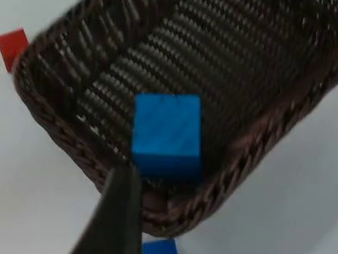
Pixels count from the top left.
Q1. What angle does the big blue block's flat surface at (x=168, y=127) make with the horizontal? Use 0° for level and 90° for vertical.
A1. 4°

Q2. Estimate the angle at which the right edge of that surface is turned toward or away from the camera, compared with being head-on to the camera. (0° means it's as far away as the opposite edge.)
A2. 5° away from the camera

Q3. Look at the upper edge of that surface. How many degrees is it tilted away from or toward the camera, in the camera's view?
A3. 23° away from the camera

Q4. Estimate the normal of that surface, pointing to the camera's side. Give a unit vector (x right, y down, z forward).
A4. [0.08, -0.39, -0.92]

